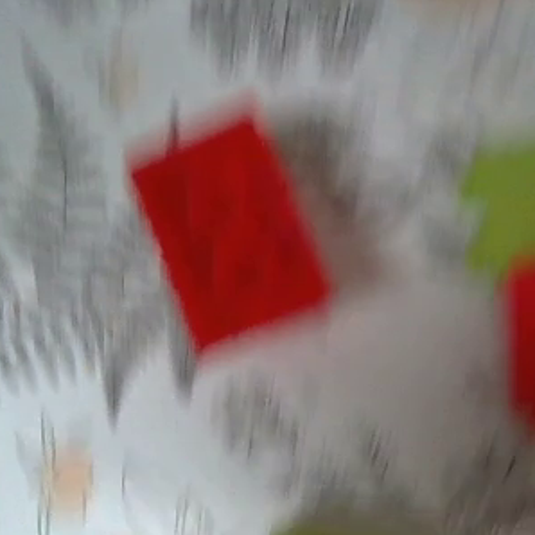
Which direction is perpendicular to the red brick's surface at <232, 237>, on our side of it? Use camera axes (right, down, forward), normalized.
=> (-0.24, -0.24, -0.94)
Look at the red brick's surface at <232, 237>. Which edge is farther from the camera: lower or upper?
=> the upper edge
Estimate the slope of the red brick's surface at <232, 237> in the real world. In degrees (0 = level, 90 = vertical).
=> 1 degree
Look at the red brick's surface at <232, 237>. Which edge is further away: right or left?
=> the left edge
